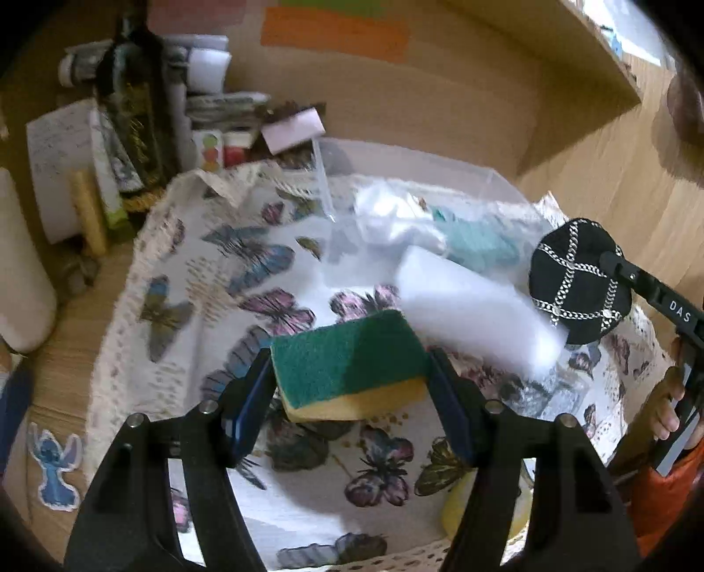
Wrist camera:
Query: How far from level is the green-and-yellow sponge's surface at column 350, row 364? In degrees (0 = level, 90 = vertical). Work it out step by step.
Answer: Normal (right, down, forward): [0.14, -0.70, -0.70]
Up: [0.22, -0.71, -0.67]
Result: 5°
